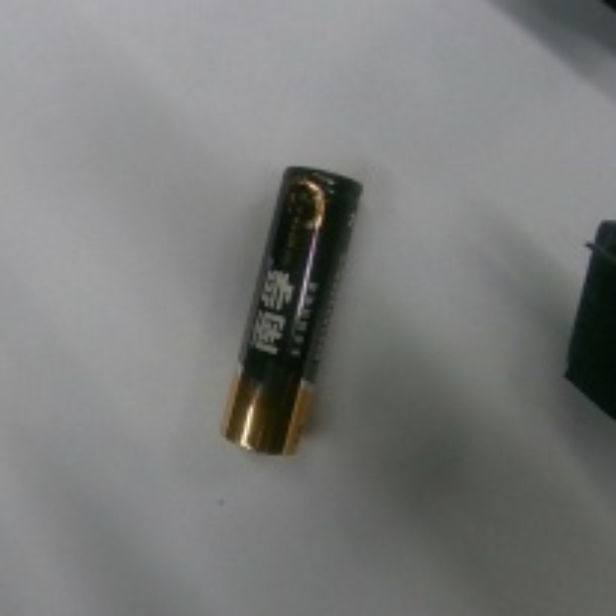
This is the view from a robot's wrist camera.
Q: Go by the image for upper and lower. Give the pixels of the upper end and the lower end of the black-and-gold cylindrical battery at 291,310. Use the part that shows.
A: 326,173 and 255,451
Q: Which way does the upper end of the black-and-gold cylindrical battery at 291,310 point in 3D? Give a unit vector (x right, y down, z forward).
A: [0.25, -0.96, -0.09]
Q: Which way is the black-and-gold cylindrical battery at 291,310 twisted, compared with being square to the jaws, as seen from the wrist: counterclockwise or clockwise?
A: CW
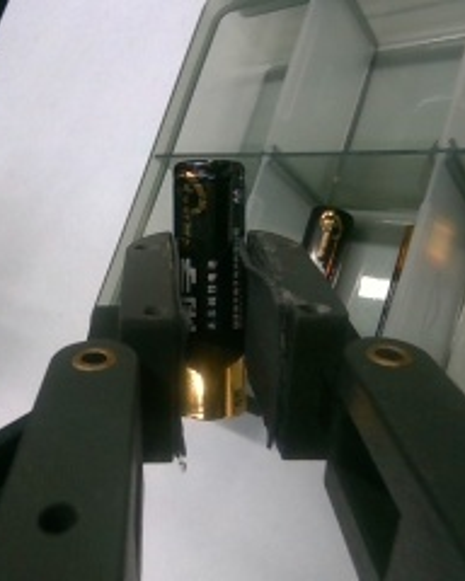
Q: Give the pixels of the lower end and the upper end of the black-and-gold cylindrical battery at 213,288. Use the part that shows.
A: 221,417 and 205,160
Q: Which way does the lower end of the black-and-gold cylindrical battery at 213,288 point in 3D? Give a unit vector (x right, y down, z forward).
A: [0.06, 1.00, 0.07]
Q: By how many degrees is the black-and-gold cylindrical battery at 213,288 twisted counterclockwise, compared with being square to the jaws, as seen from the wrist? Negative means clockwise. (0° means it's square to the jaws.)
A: 4
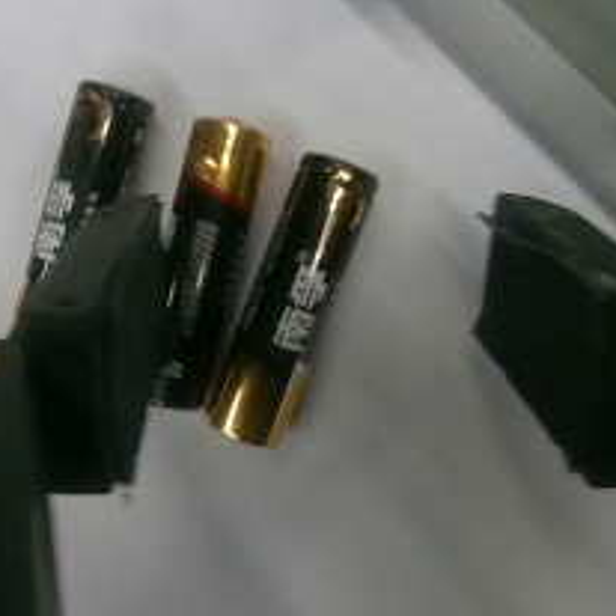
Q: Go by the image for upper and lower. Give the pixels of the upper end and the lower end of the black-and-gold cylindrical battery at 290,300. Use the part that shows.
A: 343,162 and 236,440
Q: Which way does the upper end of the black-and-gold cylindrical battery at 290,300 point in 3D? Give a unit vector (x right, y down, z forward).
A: [0.36, -0.93, -0.09]
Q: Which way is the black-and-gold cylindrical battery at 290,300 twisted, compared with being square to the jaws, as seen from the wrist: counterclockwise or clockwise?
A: CW
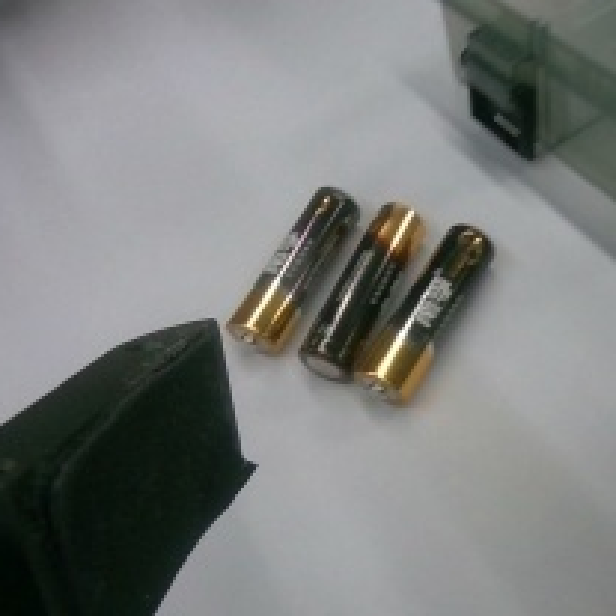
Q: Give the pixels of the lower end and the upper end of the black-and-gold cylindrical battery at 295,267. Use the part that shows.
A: 249,344 and 340,191
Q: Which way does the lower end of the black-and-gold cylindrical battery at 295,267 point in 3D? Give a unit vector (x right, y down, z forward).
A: [-0.45, 0.82, -0.36]
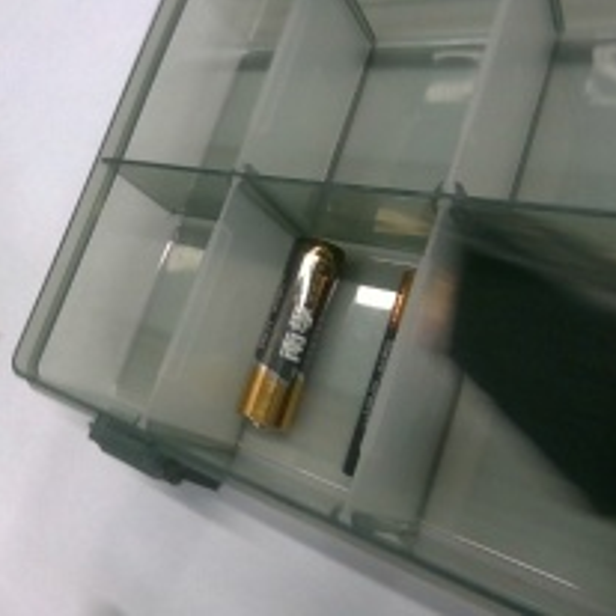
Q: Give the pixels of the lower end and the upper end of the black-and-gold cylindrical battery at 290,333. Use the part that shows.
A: 260,427 and 320,240
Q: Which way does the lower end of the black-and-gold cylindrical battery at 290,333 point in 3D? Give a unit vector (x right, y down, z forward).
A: [-0.30, 0.93, -0.19]
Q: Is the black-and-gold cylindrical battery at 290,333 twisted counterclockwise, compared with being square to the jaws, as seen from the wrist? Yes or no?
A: no
